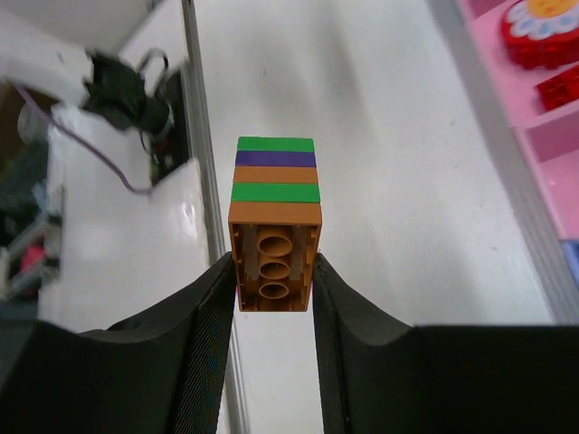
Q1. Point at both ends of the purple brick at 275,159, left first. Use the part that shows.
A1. 235,158 and 315,160

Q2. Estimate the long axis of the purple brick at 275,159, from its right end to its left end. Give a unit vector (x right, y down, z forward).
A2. (-1.00, -0.03, 0.00)

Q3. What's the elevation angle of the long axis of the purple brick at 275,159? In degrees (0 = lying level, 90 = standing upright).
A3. 38 degrees

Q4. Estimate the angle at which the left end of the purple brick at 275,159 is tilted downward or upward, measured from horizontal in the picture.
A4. 1 degree upward

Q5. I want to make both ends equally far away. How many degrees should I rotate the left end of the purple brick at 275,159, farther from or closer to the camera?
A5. turn it 3 degrees closer to the camera

